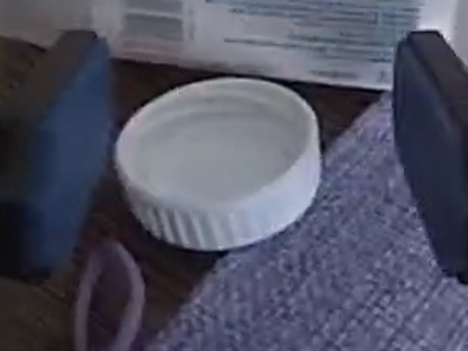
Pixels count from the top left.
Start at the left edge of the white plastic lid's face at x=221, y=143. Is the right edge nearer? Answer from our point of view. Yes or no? Yes
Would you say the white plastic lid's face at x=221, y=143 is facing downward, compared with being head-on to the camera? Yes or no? No
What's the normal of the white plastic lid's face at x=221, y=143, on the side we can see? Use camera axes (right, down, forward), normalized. (-0.23, -0.63, -0.74)
